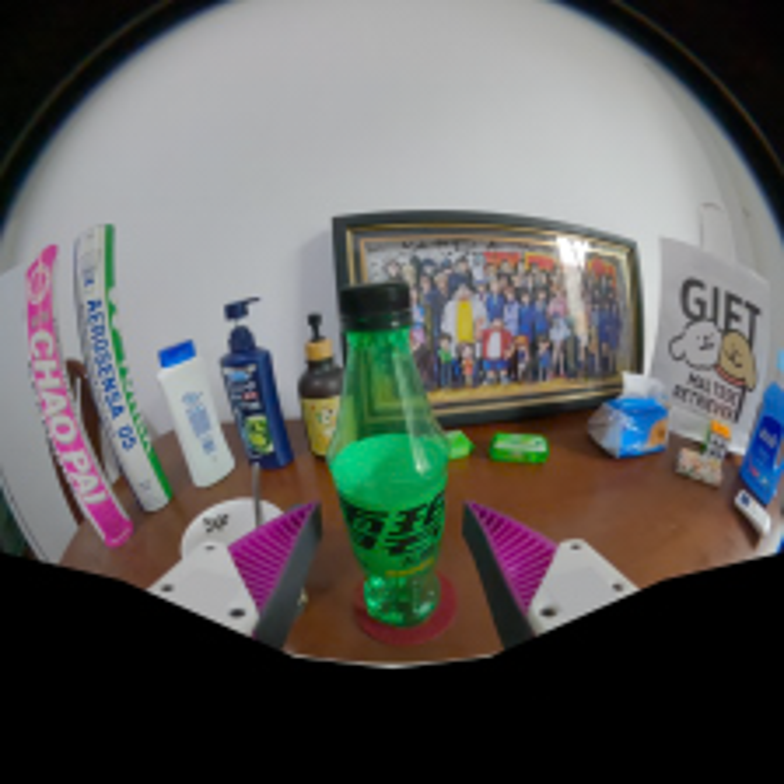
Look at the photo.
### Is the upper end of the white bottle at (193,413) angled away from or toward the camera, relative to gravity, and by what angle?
0°.

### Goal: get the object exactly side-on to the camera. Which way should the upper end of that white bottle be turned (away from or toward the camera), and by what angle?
Turn it away from the camera by 19°.

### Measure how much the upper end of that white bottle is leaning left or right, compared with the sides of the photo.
Left by 17°.

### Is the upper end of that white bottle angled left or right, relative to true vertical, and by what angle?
0°.

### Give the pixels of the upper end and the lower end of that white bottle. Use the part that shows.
(176,344) and (217,480)

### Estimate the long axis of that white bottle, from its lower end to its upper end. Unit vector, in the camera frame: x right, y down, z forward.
(-0.07, -0.93, -0.37)

